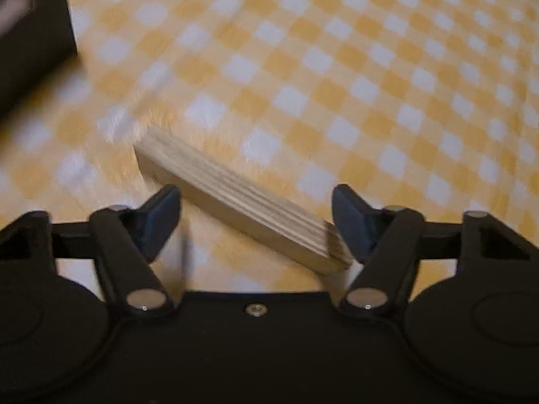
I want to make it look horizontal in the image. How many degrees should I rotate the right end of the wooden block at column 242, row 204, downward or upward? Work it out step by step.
Ends: right column 351, row 265; left column 137, row 137
Result: Turn it 31 degrees upward

